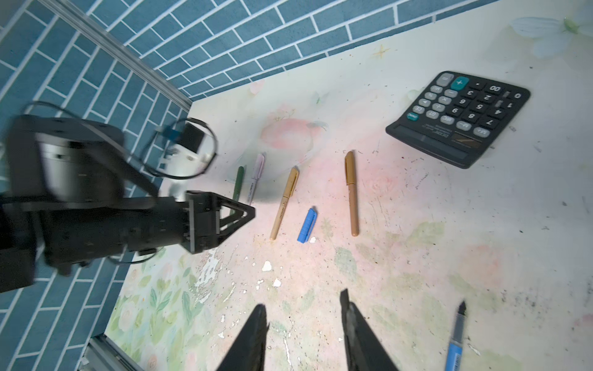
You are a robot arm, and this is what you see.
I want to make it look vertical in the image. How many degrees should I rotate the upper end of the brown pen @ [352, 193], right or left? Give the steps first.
Ends: upper [348, 151]; lower [355, 236]
Result: turn it 5° right
